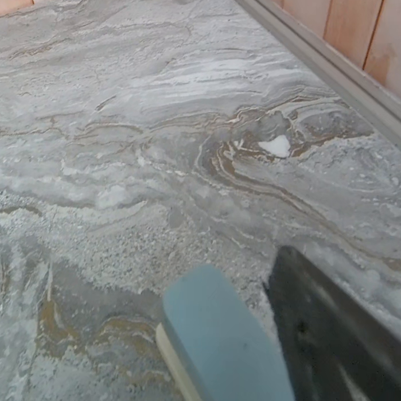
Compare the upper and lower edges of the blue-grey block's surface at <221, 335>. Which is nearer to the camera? the lower edge
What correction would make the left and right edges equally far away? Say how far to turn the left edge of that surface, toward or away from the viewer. turn it 4° away from the viewer
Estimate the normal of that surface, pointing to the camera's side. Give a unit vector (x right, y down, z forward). [0.04, -0.44, -0.90]
